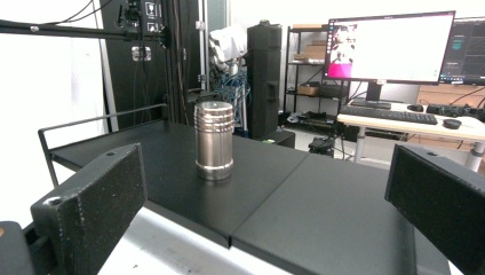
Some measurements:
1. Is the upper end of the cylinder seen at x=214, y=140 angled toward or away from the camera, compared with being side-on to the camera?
toward
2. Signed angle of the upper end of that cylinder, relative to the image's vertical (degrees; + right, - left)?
-1
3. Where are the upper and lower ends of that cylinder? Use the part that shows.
x=213, y=101 and x=214, y=180
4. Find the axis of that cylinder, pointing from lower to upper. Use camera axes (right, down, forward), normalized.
[0.02, -0.95, -0.32]
